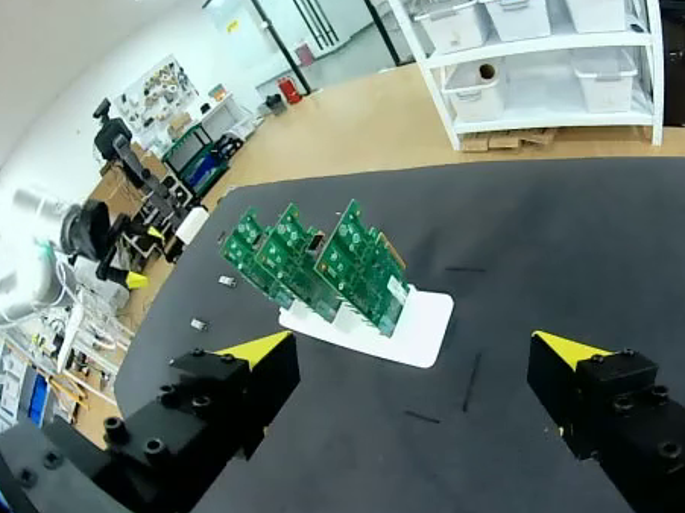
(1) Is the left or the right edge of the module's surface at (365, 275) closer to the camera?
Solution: the left edge
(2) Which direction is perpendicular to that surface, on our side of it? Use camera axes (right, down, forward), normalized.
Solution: (0.69, 0.11, -0.71)
